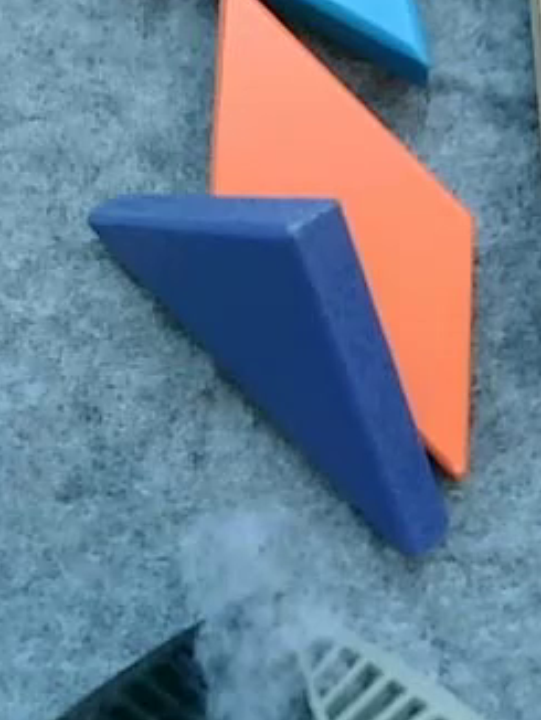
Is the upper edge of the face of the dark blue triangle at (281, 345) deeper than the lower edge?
No

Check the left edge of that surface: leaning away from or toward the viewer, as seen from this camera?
Away

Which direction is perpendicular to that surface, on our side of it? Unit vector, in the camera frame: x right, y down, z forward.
(-0.70, 0.54, -0.46)

